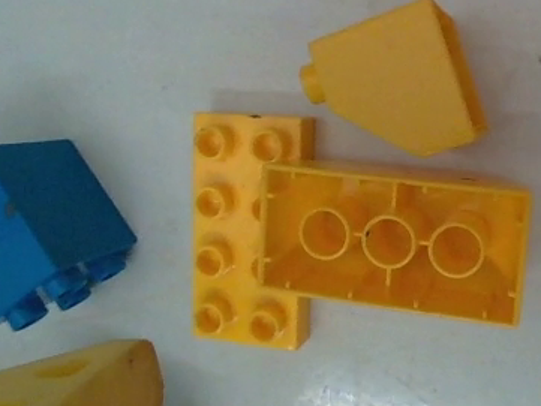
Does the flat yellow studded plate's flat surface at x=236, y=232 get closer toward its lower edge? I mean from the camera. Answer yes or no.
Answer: No
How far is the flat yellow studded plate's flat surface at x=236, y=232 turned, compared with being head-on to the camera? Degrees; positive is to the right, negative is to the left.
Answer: -30
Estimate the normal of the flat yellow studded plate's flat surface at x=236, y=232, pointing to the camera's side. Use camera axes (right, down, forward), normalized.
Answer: x=-0.44, y=0.16, z=-0.88
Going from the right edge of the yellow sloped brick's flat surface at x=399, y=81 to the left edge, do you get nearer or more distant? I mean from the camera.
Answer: More distant
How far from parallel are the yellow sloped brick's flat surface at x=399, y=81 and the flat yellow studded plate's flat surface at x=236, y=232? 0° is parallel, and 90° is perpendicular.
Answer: 1°
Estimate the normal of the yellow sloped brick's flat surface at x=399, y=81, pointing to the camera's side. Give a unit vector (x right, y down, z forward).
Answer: x=-0.43, y=0.17, z=-0.89
